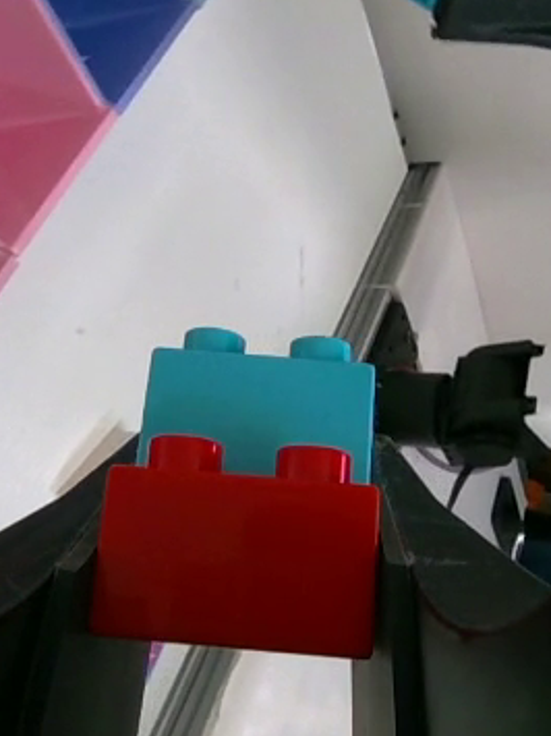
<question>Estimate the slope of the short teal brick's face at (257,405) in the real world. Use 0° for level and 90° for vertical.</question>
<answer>63 deg</answer>
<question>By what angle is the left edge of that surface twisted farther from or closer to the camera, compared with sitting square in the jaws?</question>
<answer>0 deg</answer>
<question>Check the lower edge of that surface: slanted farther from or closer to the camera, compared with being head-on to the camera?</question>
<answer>Closer to the camera</answer>
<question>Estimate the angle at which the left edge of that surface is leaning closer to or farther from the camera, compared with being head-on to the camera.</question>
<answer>Farther from the camera by 2 deg</answer>
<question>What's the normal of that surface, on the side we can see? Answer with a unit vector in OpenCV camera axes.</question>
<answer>[-0.01, -0.31, -0.95]</answer>
